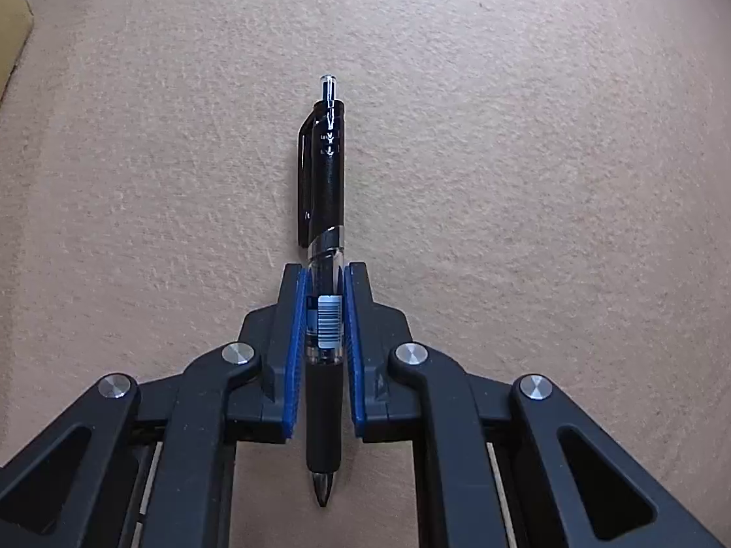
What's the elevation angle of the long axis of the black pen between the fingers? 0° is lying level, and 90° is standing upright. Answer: 2 degrees
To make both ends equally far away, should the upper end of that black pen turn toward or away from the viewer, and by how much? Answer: Turn it toward the viewer by 4 degrees
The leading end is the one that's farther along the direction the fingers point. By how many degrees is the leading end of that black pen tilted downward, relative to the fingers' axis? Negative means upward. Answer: -55
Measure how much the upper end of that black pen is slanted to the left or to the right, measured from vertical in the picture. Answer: Left by 1 degree
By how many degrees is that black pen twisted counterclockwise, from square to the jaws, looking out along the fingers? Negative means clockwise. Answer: 1
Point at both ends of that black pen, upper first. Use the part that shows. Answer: (321, 75) and (325, 506)
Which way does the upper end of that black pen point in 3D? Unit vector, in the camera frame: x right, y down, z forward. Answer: x=-0.03, y=-0.99, z=0.10
